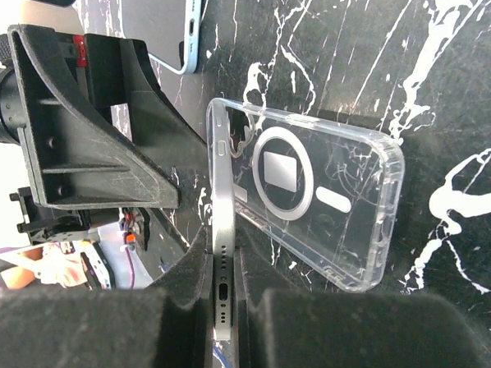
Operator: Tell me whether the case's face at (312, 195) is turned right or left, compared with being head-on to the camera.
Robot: Left
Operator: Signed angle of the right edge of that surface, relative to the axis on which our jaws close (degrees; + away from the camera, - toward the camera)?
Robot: -56
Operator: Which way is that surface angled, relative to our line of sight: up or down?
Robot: Down
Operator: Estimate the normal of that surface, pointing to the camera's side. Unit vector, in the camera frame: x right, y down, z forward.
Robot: x=-0.80, y=0.20, z=-0.57
